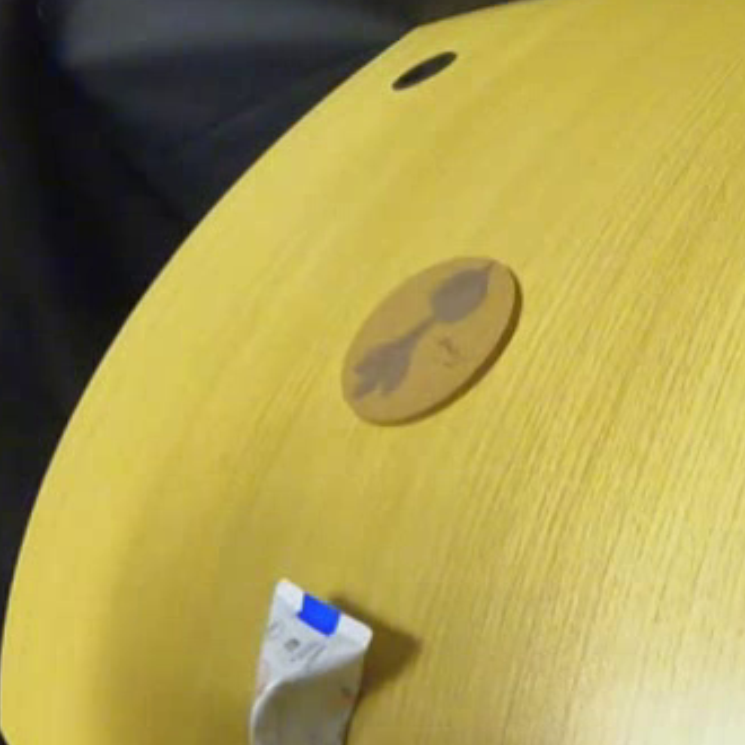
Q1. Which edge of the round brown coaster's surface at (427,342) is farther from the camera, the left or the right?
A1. the left edge

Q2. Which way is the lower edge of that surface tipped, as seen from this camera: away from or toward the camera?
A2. toward the camera

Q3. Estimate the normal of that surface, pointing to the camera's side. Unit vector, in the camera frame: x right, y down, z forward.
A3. [-0.61, -0.55, -0.57]

